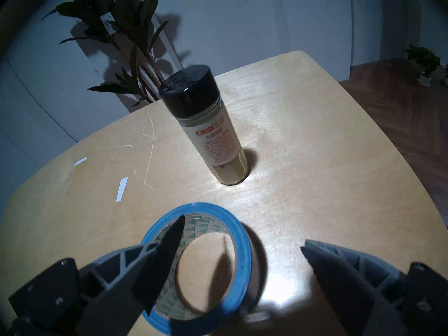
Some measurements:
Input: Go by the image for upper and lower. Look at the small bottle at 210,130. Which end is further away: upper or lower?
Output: Lower.
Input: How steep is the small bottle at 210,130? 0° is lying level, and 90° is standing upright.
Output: 89 degrees.
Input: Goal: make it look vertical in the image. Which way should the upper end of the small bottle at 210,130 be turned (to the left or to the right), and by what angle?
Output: Turn it right by 27 degrees.
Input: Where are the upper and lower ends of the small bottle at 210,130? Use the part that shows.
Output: 179,70 and 237,183
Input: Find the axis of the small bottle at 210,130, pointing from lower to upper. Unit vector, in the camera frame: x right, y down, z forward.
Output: (-0.33, -0.61, -0.72)
